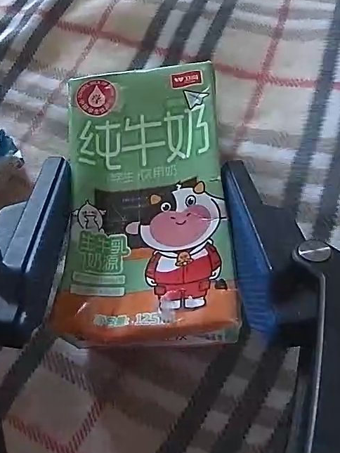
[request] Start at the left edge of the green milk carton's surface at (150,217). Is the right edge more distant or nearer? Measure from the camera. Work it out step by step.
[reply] Normal (right, down, forward): x=-0.13, y=-0.33, z=-0.93
Result: Nearer.
